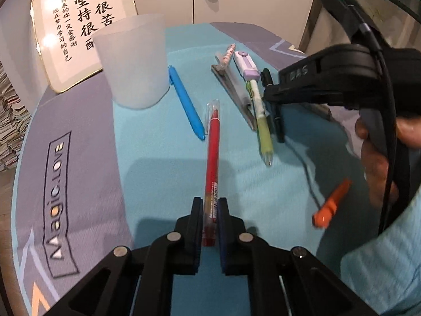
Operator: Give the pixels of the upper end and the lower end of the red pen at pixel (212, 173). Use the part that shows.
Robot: (215, 100) and (208, 246)
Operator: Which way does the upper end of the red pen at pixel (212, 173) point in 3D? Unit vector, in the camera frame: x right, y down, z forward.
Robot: [0.04, -0.85, 0.52]
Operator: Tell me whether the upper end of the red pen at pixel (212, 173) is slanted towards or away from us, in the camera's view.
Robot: away
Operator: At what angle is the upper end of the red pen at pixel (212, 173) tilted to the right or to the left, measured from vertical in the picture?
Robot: 3 deg right
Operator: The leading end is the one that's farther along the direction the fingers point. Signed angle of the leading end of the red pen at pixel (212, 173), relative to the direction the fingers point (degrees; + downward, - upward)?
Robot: -44
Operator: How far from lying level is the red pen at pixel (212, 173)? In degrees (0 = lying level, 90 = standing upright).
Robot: 0 deg
